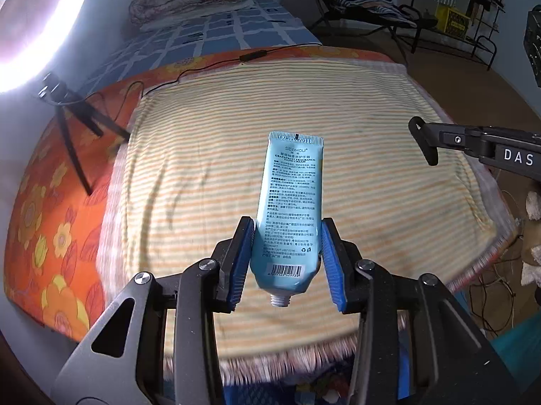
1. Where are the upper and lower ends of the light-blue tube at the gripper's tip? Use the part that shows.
(296, 132) and (282, 307)
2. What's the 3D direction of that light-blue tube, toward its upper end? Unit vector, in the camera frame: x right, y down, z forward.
(0.11, -0.93, 0.35)
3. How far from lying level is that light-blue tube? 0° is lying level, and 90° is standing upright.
6 deg
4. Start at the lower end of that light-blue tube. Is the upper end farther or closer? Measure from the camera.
Farther
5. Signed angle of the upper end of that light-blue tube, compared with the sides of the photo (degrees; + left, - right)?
-5
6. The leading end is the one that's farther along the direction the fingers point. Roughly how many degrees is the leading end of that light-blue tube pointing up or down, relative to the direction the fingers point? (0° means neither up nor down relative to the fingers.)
Up by 45 deg
